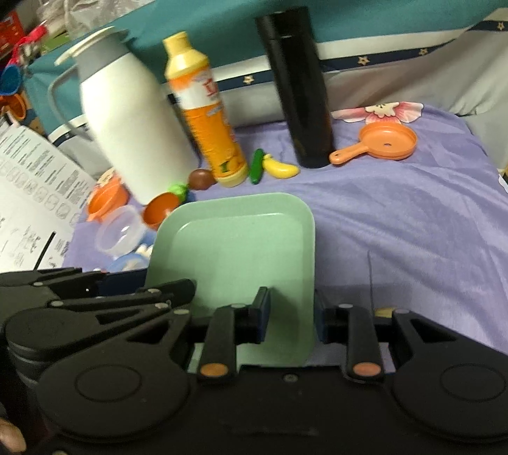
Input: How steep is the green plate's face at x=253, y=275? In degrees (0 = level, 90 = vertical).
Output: 5°
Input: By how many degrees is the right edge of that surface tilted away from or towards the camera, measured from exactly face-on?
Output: 22° towards the camera
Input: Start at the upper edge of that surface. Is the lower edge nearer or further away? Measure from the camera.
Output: nearer
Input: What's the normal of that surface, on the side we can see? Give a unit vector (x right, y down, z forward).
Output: (-0.34, -0.53, -0.77)
